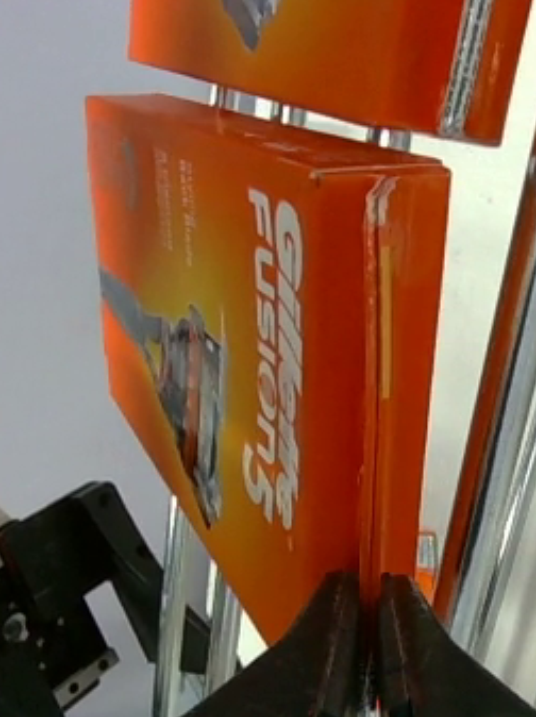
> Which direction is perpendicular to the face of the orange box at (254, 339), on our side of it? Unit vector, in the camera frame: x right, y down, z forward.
x=-0.94, y=0.10, z=-0.33
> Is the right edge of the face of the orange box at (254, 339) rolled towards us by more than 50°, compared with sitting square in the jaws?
yes
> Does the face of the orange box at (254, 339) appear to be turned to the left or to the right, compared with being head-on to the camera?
left
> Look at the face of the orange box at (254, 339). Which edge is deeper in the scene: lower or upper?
the lower edge
